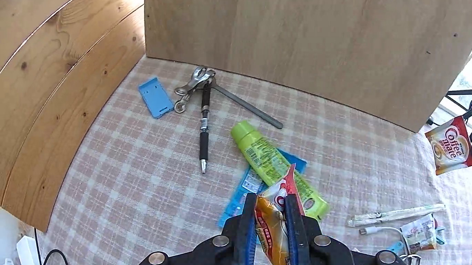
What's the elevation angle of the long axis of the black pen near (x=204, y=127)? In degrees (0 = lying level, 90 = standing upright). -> 3°.
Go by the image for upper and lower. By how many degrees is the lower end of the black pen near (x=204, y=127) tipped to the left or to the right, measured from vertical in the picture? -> Left by 2°.
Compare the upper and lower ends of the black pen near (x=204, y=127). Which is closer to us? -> Lower.
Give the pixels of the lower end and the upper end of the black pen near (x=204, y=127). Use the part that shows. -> (x=203, y=173) and (x=207, y=80)
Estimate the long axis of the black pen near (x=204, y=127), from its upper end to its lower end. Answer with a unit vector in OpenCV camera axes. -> x=0.04, y=0.87, z=-0.50
